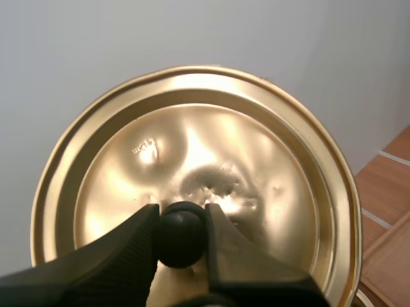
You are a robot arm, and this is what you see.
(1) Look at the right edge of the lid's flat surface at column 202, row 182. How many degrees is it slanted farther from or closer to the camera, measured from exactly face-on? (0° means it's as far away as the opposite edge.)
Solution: Closer to the camera by 6°
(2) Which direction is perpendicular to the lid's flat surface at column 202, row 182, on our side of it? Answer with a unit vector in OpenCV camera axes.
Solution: x=-0.10, y=-0.08, z=-0.99
